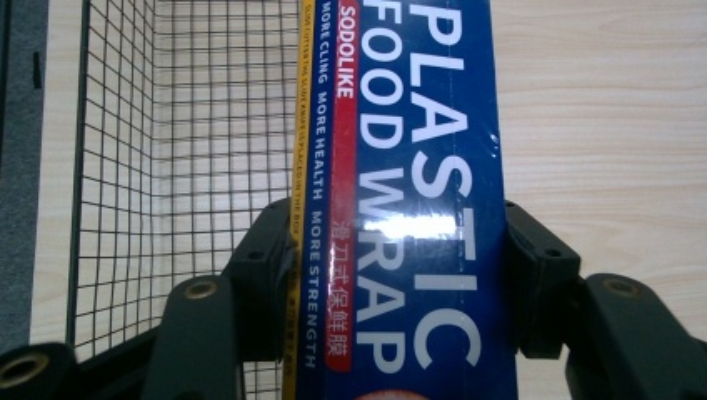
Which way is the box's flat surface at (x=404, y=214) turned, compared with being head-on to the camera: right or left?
Right

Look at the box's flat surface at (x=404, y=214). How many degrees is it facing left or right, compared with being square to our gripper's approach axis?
8° right

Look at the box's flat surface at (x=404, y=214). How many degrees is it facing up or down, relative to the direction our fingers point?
31° up

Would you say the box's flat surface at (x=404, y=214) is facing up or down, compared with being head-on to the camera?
Up

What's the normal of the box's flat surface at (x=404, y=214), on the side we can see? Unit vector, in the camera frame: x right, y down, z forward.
(0.12, -0.23, -0.96)

